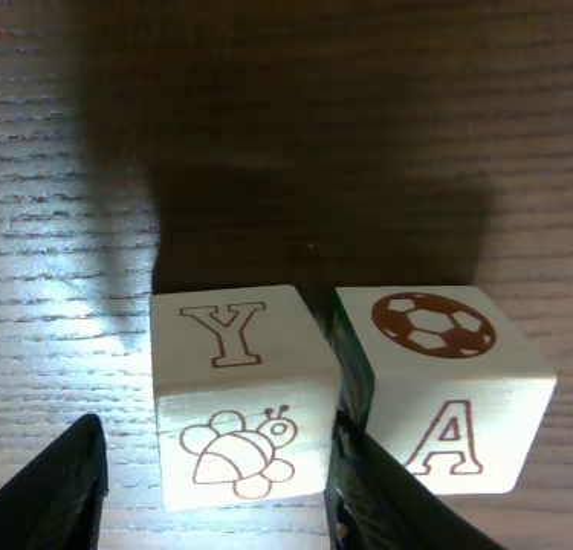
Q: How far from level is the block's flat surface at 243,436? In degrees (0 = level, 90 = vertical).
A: 2 degrees
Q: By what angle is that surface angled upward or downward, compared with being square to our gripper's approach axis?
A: 1 degree downward
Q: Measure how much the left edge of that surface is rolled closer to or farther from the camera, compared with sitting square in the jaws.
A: 3 degrees closer to the camera
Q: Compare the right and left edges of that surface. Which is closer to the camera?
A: the left edge
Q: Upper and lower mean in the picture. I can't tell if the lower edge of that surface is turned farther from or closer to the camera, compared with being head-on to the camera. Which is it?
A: farther from the camera
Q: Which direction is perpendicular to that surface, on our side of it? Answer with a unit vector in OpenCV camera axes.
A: x=0.19, y=0.44, z=-0.88
